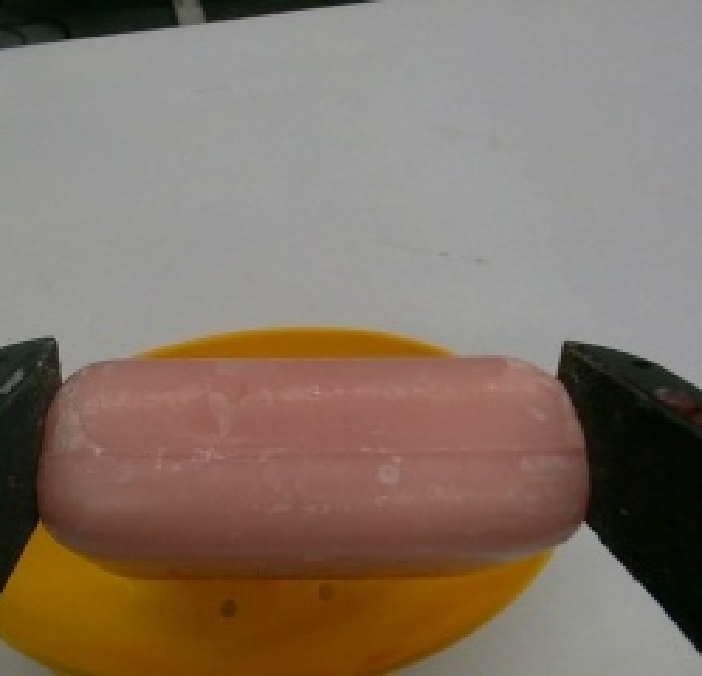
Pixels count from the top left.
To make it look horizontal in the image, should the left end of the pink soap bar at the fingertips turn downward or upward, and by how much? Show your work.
Ends: left (39, 477); right (588, 477)
Result: 0°
